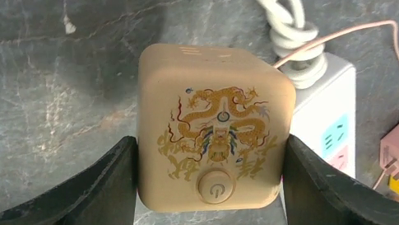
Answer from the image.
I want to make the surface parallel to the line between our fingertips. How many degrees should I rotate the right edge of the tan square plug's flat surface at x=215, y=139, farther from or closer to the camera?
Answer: Turn it closer to the camera by 10°
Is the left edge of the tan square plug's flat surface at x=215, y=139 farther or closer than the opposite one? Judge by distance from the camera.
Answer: Closer
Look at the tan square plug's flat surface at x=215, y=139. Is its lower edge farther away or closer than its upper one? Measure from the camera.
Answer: Farther away
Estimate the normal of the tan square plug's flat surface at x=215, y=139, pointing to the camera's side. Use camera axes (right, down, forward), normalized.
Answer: (0.13, 0.29, -0.95)
